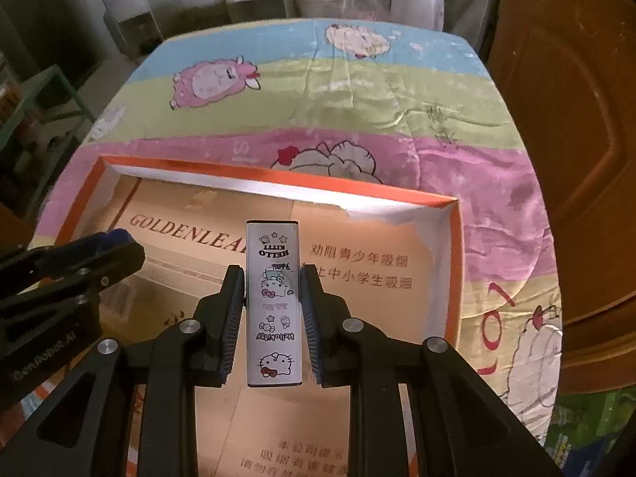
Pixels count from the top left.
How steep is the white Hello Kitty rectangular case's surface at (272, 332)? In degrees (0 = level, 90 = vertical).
5 degrees
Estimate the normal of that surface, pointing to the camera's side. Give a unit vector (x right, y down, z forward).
[0.06, -0.36, -0.93]
